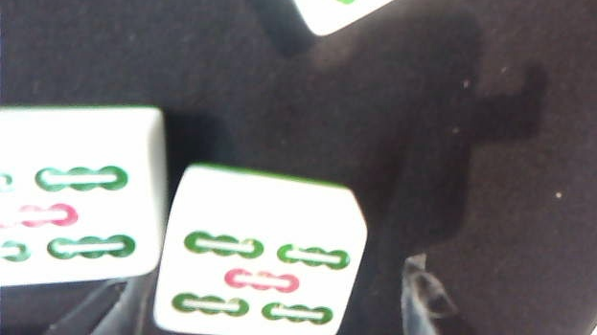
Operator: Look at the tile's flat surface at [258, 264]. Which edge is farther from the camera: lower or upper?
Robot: the lower edge
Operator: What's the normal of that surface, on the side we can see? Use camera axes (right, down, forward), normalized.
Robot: (0.09, 0.41, -0.91)
